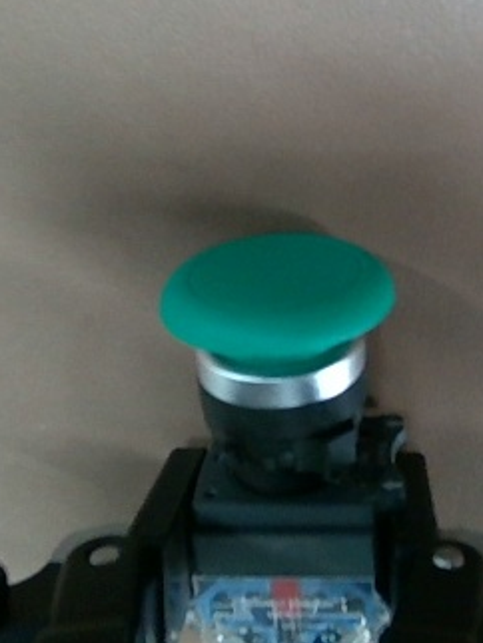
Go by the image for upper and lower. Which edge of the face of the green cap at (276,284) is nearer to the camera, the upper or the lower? lower
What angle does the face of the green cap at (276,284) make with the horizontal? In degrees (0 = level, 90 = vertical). 76 deg
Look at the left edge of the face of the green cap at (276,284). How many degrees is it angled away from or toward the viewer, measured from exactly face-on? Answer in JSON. {"direction": "away", "degrees": 2}
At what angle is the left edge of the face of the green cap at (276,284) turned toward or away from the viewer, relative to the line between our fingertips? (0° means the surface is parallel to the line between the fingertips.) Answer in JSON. {"direction": "toward", "degrees": 2}
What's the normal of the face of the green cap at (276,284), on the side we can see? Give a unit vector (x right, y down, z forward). x=-0.05, y=-0.78, z=-0.63
